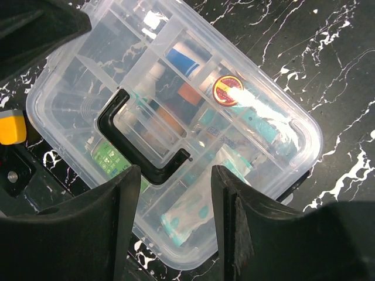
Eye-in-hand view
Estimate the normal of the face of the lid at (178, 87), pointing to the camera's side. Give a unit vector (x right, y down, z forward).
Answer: (-0.22, 0.12, -0.97)
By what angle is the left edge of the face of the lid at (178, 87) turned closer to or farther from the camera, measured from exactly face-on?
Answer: farther by 15 degrees
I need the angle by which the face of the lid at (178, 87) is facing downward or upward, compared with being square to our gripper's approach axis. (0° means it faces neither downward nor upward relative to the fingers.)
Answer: up by 43 degrees
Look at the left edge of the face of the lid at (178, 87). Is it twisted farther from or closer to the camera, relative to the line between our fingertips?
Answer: farther
